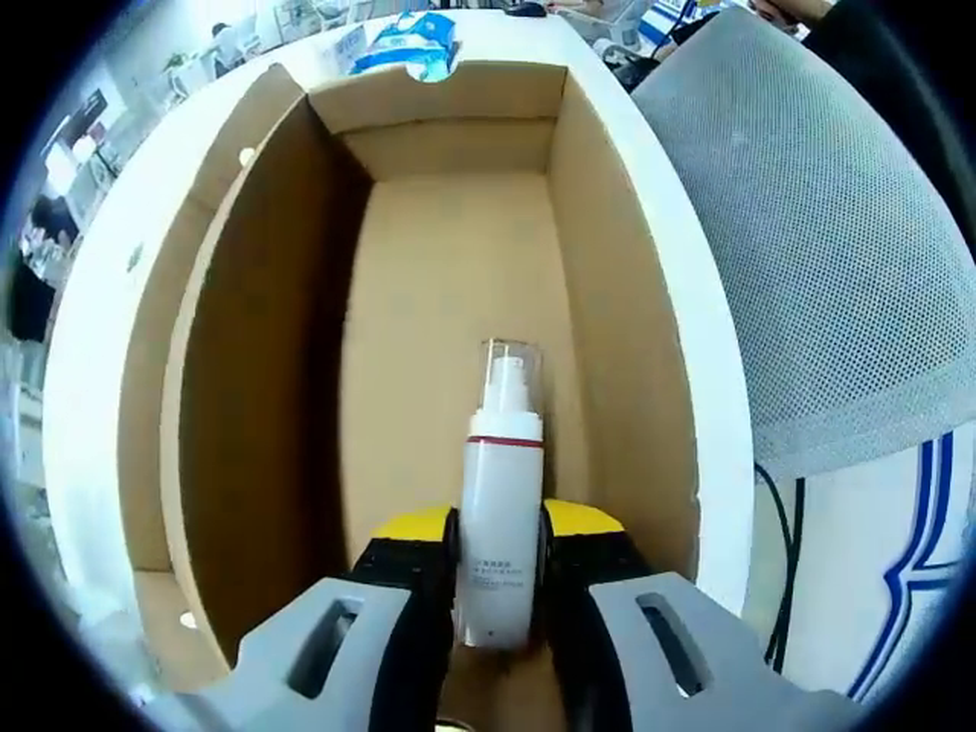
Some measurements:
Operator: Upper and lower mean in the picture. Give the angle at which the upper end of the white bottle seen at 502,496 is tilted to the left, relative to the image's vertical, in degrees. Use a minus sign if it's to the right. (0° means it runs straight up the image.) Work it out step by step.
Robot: Ends: upper 513,340; lower 490,649
Result: -4
